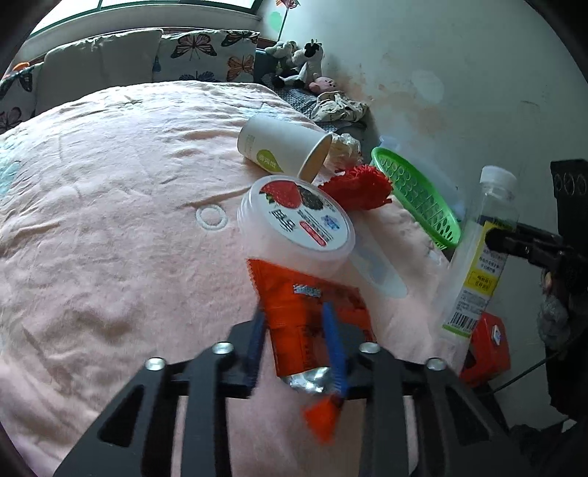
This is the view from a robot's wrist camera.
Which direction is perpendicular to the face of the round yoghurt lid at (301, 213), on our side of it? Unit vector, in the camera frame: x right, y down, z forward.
(0.42, -0.64, -0.64)
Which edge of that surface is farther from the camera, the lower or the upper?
Upper
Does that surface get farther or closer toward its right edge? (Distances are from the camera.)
Farther
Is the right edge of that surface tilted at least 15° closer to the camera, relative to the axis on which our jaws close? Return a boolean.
False
